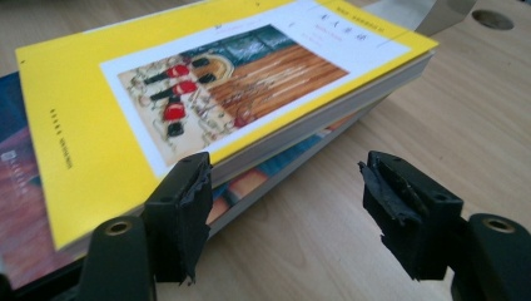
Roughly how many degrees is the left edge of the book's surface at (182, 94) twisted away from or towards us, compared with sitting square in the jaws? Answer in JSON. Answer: {"direction": "none", "degrees": 0}
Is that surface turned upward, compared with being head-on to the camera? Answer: yes
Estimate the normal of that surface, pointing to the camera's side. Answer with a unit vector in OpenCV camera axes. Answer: (0.01, -0.59, -0.81)
